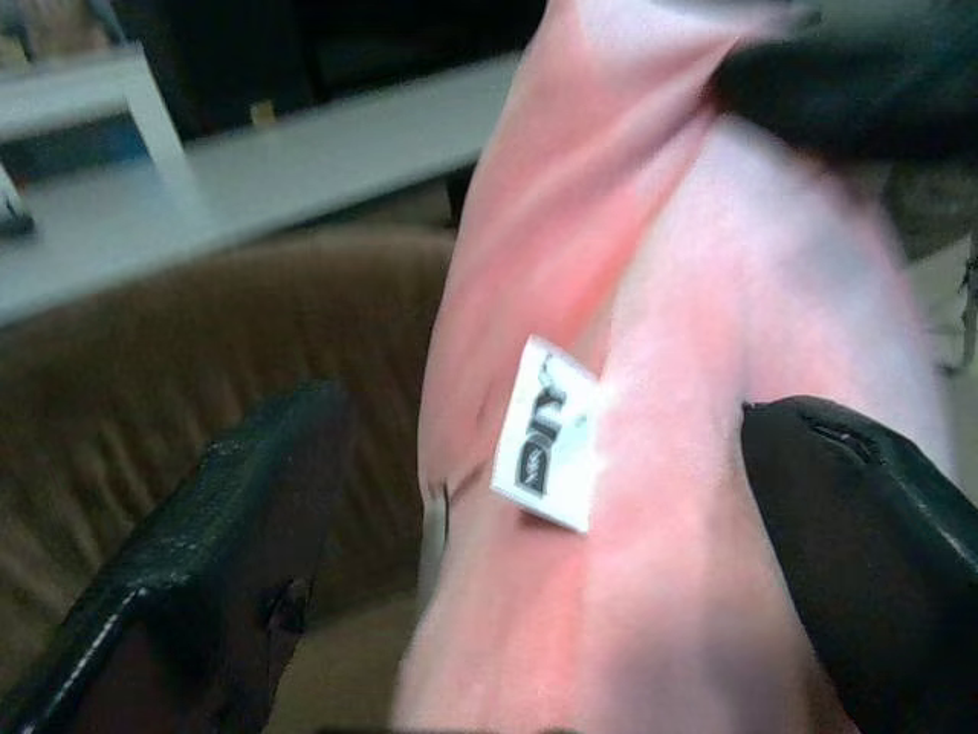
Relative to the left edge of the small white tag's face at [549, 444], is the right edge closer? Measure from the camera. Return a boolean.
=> false
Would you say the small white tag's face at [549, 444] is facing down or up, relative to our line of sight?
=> up
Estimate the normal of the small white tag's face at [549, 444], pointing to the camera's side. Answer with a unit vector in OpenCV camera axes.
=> x=0.42, y=-0.42, z=-0.80
